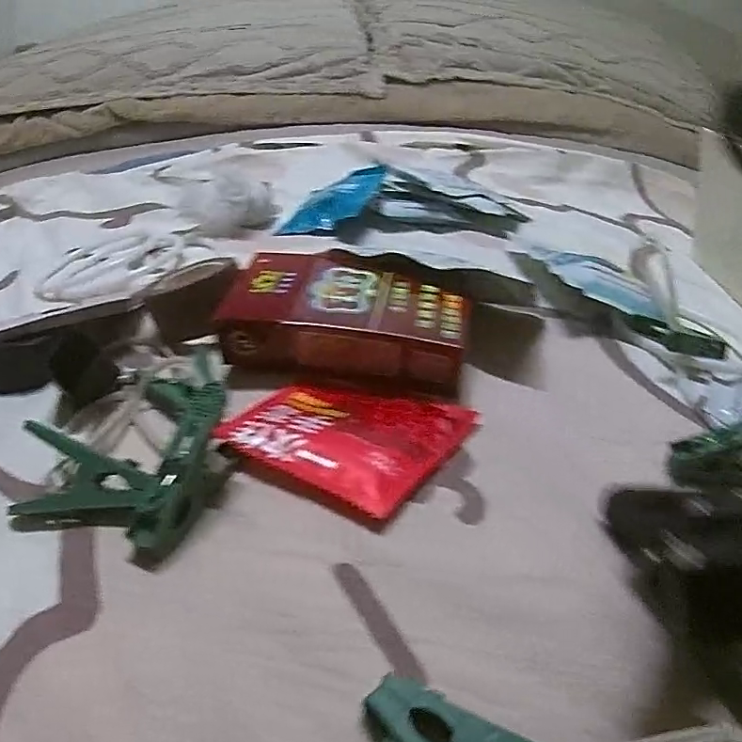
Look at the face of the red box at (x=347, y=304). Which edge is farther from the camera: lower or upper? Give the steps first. Normal (right, down, forward): [0.05, -0.78, -0.63]
Result: The upper edge.
